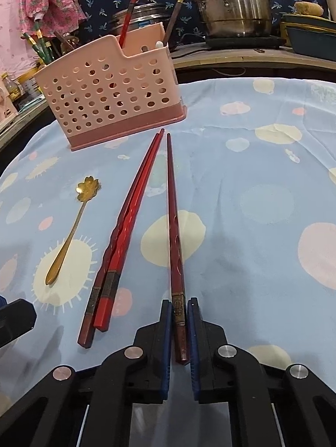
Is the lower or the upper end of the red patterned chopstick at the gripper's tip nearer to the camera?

Lower.

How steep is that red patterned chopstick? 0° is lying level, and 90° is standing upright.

1°.

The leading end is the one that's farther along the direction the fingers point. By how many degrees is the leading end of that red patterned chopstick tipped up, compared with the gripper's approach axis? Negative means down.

39

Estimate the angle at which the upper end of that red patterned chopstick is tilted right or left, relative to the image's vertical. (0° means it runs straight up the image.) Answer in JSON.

{"direction": "left", "degrees": 4}

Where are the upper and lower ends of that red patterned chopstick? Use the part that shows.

(168, 133) and (182, 364)

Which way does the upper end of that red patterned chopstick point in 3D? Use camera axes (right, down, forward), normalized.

[-0.03, -0.73, 0.68]

